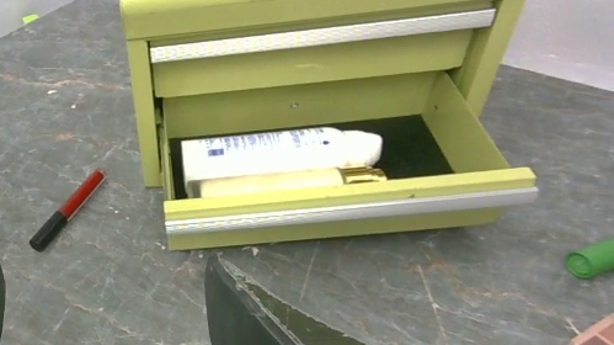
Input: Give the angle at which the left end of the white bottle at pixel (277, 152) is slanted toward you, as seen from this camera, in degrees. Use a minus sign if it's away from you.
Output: 13
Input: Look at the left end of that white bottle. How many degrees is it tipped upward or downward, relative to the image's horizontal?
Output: 5 degrees down
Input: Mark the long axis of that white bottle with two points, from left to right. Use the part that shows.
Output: (182, 161) and (382, 143)
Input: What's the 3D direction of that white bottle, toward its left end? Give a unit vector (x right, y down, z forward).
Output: x=-0.96, y=0.08, z=-0.27
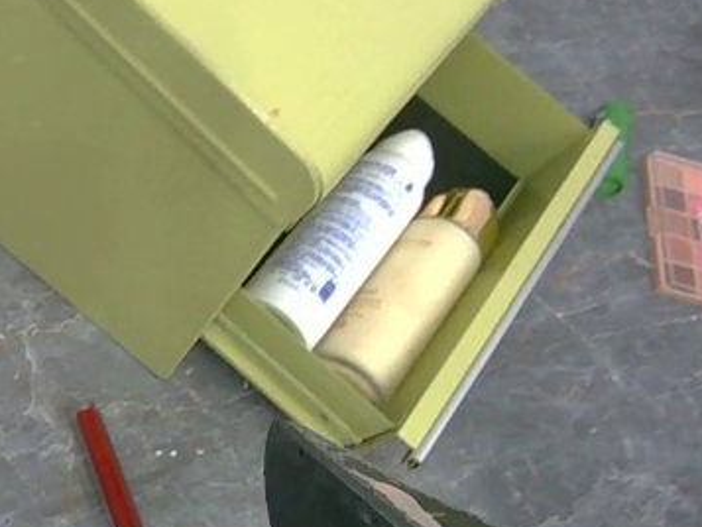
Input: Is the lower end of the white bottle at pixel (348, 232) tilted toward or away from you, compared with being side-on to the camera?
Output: toward
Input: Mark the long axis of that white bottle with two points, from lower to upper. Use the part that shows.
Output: (275, 322) and (427, 135)
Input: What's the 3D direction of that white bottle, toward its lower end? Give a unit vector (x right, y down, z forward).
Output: x=-0.45, y=0.61, z=-0.65
